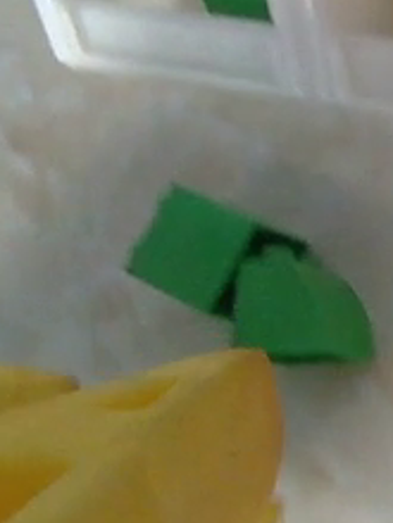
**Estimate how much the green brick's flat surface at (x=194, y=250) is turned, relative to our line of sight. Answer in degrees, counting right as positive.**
-41

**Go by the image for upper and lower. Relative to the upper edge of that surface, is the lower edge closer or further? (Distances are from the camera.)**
Closer

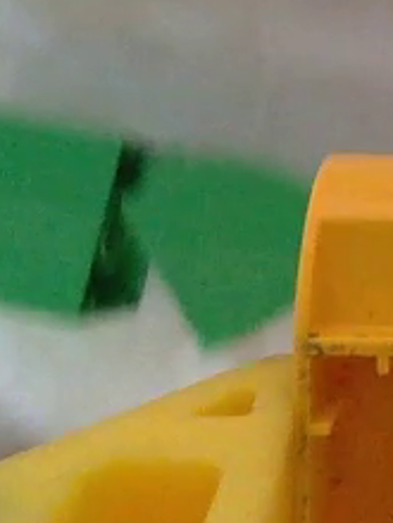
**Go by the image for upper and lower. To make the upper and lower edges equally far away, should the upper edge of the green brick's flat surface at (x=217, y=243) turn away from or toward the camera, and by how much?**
Turn it toward the camera by 2 deg

